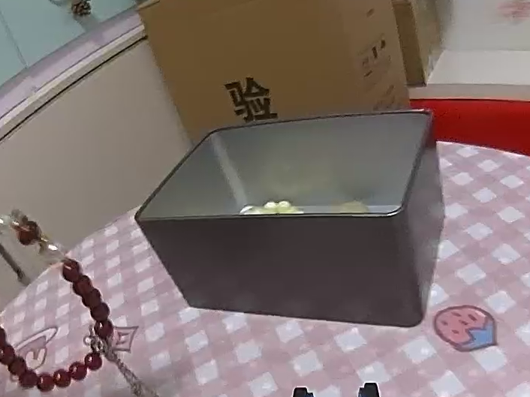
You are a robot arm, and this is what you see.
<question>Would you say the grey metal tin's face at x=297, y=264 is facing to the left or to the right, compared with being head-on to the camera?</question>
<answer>To the left.</answer>
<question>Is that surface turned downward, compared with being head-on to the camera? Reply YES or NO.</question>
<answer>YES</answer>
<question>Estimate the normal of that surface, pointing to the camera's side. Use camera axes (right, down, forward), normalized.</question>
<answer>x=-0.37, y=0.61, z=-0.70</answer>
